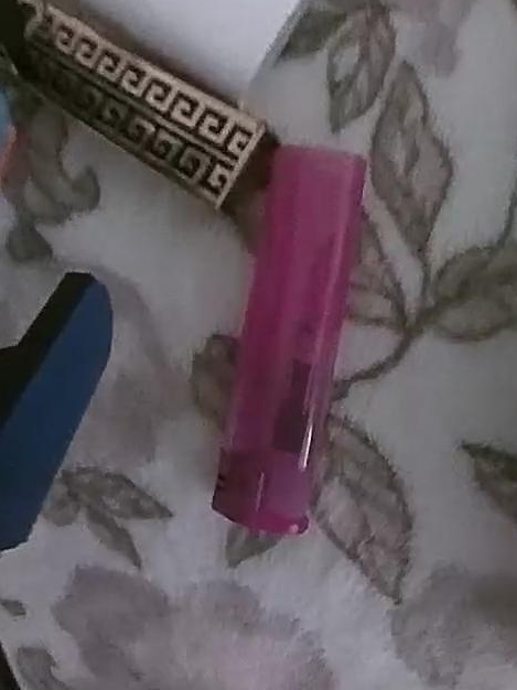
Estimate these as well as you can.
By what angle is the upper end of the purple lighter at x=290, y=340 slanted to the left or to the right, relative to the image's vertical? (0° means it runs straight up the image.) 11 degrees right
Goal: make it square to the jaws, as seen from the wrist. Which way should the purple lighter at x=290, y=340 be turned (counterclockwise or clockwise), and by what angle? Turn it 13 degrees CCW
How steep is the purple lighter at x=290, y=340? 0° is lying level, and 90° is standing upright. 3 degrees
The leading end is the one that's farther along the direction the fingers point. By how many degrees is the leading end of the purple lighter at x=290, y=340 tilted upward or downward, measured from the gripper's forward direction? 57 degrees up
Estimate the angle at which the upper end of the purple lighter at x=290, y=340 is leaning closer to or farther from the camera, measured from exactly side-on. 3 degrees closer
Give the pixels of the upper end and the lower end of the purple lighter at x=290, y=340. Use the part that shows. x=328, y=149 and x=251, y=530
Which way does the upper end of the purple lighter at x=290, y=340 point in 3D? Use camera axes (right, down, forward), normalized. (0.20, -0.98, -0.06)
